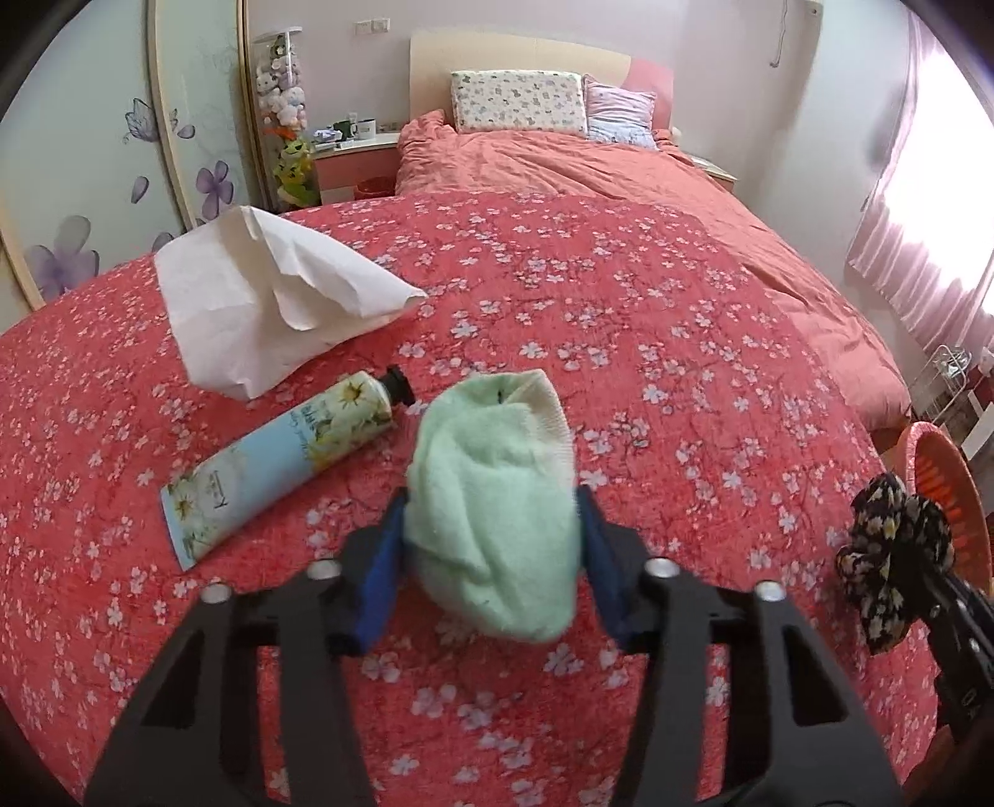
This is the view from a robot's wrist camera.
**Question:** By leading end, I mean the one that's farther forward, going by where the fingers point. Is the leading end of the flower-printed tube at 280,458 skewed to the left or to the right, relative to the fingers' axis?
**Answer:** Right

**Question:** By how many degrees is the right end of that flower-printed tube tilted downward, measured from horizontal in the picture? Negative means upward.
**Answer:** -33

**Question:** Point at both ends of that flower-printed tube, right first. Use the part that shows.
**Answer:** 406,381 and 162,539

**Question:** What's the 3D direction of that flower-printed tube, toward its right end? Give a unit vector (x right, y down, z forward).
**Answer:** [0.80, -0.50, 0.32]

